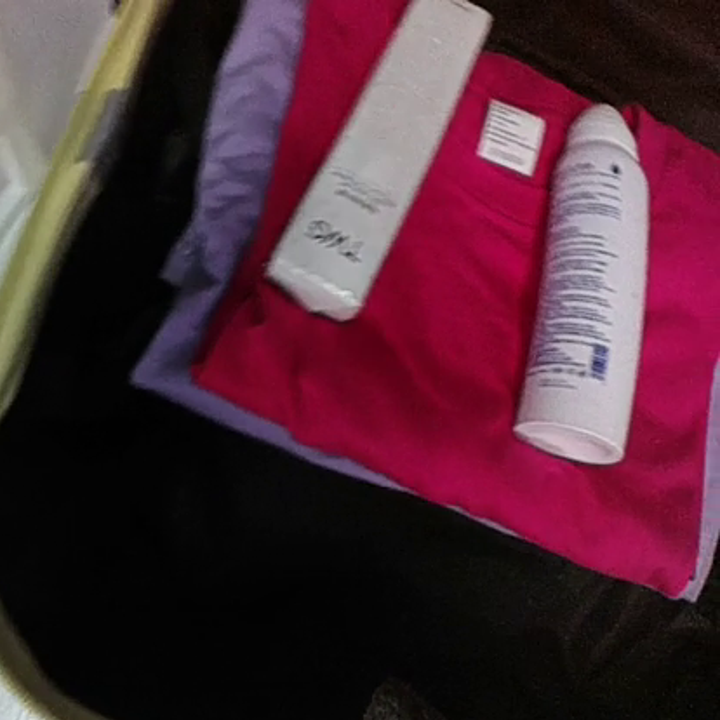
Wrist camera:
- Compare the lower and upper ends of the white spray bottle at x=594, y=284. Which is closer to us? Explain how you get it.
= Ends: upper x=600, y=104; lower x=565, y=460
Axis, lower to upper (right, down, forward): (0.28, -0.91, 0.30)
Result: lower
